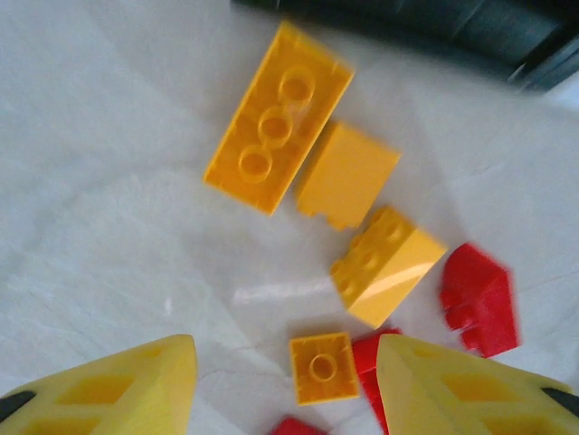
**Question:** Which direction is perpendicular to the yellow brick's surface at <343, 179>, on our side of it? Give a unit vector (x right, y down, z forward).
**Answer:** (0.11, 0.36, -0.93)

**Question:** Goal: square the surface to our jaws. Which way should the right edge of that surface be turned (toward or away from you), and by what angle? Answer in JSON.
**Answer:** {"turn": "toward", "degrees": 5}

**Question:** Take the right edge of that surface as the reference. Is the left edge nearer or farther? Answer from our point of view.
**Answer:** nearer

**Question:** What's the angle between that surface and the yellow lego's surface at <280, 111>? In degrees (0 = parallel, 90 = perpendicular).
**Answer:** 2 deg

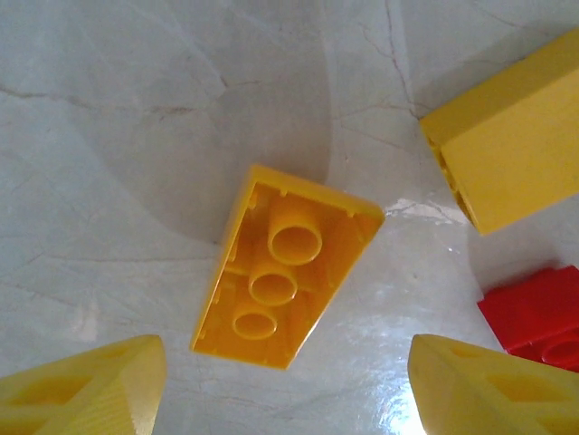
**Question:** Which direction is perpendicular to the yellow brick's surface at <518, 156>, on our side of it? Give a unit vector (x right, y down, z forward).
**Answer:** (0.04, 0.57, -0.82)

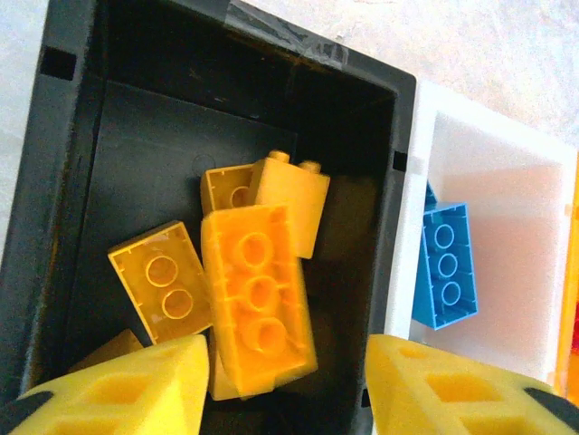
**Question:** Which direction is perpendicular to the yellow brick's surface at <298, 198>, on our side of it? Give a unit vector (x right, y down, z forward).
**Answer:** (0.45, 0.04, -0.89)

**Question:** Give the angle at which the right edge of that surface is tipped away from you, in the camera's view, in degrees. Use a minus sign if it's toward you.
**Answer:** 28

